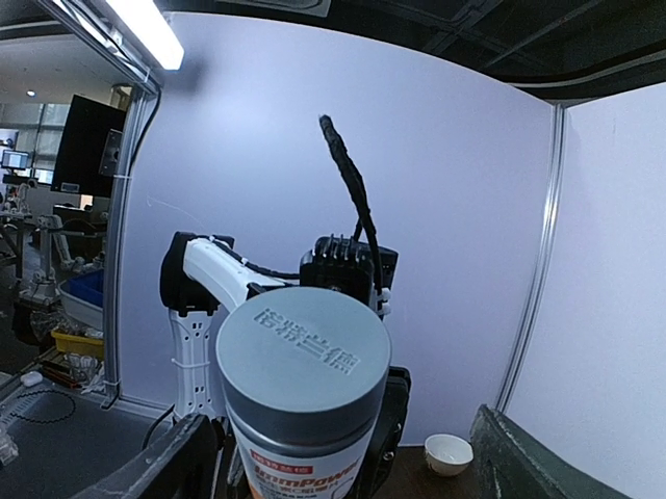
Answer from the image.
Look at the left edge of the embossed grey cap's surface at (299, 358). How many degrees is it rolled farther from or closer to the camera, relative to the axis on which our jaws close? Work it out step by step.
Normal (right, down, forward): x=0.04, y=-0.79, z=-0.61
Line between the fingertips: x=1.00, y=-0.02, z=-0.03
Result: 4° closer
